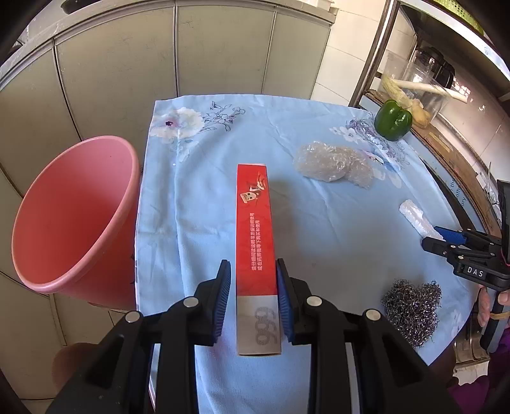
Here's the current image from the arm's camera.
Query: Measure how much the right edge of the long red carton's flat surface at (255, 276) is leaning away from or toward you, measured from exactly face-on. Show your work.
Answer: Normal (right, down, forward): (0.11, -0.61, -0.78)
Result: 7° away from me
